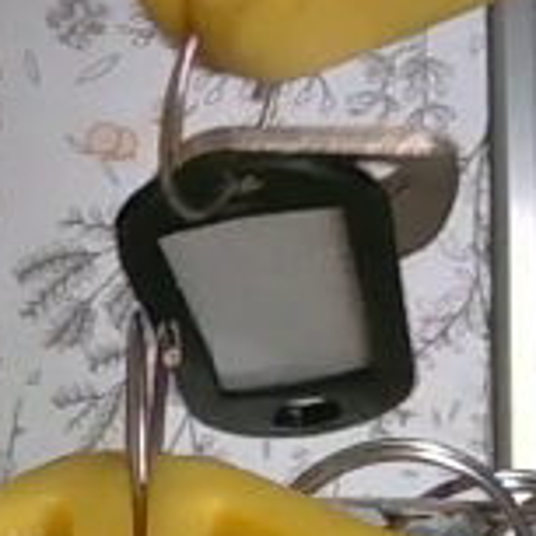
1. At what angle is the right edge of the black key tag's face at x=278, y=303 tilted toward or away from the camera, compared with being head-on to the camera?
away from the camera by 6 degrees
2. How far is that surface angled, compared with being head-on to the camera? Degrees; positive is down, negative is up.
49
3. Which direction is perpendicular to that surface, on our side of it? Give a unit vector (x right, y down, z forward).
(0.07, 0.74, -0.67)
